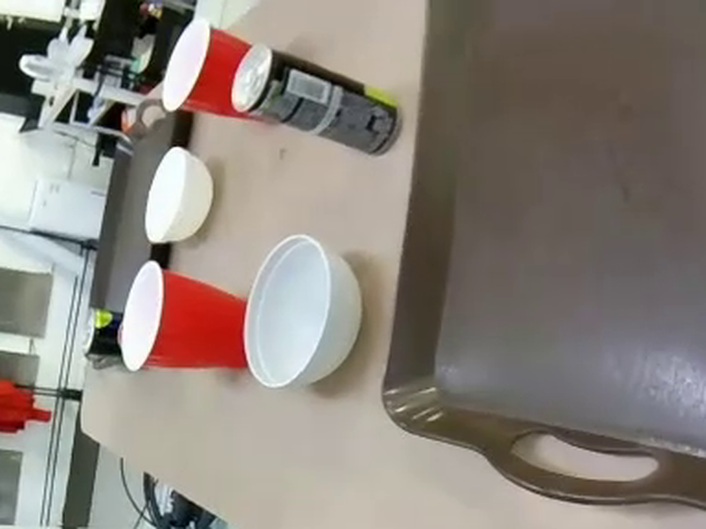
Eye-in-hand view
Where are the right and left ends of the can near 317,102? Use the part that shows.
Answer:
397,134 and 236,72
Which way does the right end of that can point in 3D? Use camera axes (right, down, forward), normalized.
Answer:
x=0.80, y=0.23, z=0.55
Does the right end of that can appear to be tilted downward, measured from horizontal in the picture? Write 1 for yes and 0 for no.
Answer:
1
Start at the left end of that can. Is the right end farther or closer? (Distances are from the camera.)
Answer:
farther
